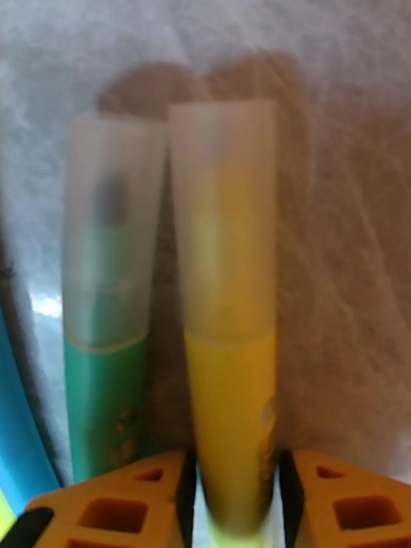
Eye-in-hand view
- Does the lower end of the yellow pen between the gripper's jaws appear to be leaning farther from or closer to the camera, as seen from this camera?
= Farther from the camera.
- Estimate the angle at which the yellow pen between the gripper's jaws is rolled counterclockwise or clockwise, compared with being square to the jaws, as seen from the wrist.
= Counterclockwise by 2 degrees.
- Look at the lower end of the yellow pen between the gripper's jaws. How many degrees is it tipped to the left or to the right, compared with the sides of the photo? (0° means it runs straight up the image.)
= To the right by 3 degrees.
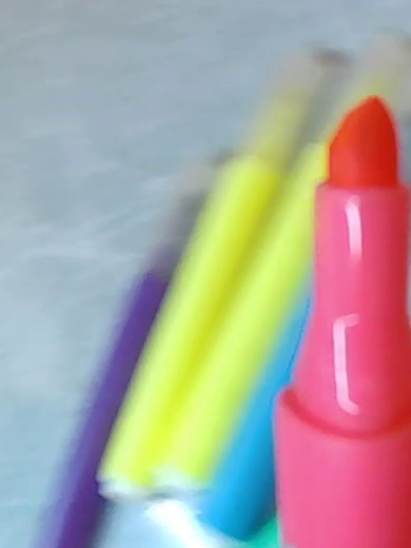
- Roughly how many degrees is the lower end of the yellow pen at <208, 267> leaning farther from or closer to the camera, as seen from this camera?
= Closer to the camera by 9 degrees.
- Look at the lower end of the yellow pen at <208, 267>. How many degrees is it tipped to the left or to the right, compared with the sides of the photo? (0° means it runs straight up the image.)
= To the left by 25 degrees.
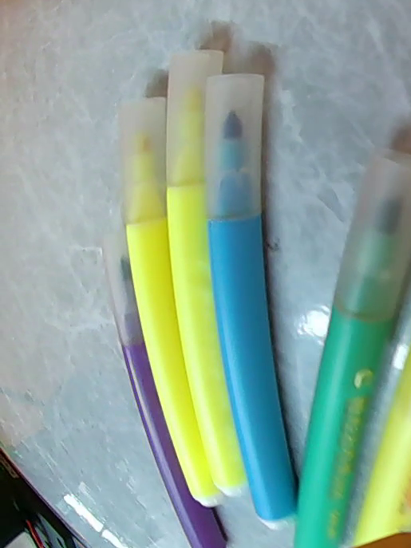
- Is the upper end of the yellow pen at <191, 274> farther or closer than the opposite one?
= Closer.
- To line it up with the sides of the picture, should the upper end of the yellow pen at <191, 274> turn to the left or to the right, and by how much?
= Turn it to the right by 6 degrees.
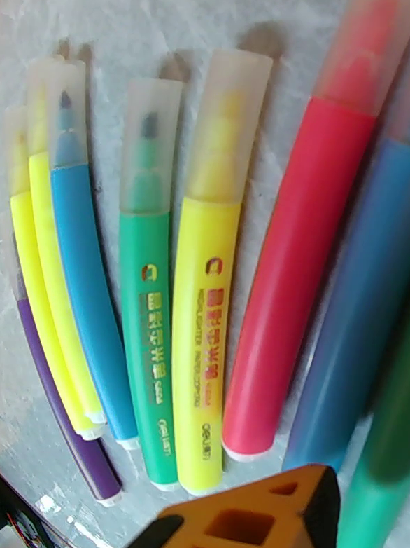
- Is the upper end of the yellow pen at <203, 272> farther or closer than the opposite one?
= Closer.
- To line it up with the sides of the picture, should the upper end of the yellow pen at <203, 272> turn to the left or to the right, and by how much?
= Turn it to the left by 6 degrees.
